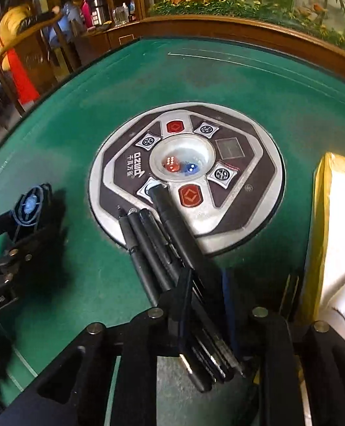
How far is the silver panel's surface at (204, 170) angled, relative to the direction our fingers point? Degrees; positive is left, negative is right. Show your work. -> Normal (right, down, forward): [-0.15, -0.44, -0.88]
Fingers: [0.17, -0.22, 0.96]
Result: 0
